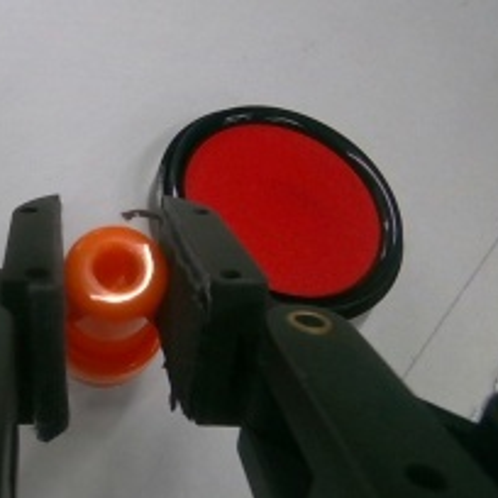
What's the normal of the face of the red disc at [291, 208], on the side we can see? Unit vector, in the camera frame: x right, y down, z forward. [0.40, -0.48, -0.78]
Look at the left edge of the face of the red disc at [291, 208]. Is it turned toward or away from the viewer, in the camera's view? toward
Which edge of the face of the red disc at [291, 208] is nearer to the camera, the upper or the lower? lower
